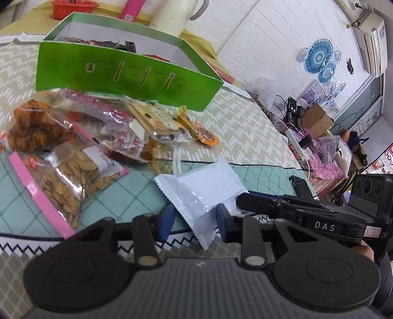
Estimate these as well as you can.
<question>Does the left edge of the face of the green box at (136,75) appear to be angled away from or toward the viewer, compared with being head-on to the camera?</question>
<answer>toward the viewer</answer>
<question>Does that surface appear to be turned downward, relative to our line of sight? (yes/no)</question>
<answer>yes</answer>
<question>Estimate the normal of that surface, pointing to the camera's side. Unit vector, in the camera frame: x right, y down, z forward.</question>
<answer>x=0.36, y=0.81, z=-0.46</answer>
